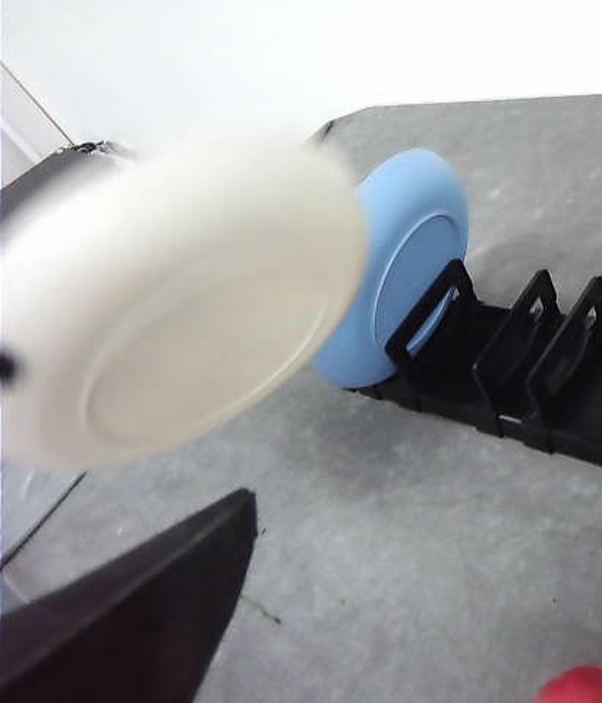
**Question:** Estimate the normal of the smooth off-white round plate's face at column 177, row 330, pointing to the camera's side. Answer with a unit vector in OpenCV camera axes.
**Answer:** x=0.59, y=0.62, z=-0.53

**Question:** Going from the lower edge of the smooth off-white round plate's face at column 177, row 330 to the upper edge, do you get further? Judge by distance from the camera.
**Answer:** No

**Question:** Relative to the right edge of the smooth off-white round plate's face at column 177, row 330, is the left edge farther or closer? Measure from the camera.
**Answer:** Closer

